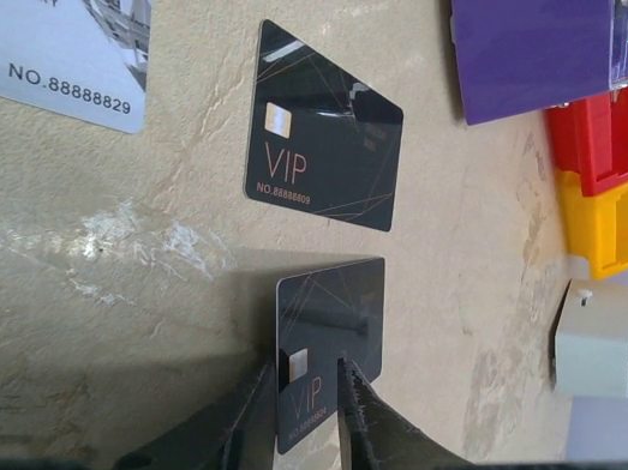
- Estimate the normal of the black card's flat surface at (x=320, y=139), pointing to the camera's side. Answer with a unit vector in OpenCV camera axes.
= (0.76, 0.04, -0.65)
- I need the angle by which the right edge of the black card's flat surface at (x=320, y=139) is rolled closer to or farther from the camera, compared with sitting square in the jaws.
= 51 degrees farther from the camera
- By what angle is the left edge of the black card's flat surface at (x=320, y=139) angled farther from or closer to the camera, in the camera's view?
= 51 degrees closer to the camera
